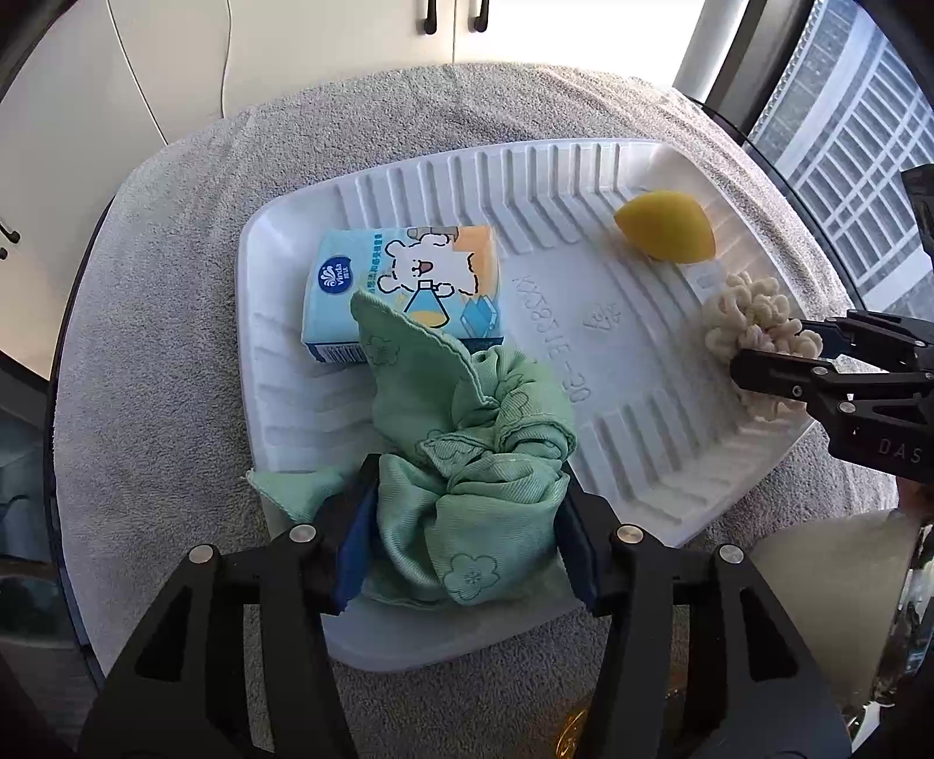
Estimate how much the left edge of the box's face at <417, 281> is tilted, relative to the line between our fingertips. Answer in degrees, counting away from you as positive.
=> 0
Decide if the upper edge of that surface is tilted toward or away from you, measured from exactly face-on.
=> Away from me.
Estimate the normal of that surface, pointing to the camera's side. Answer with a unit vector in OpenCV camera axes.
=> [0.03, -0.30, -0.95]
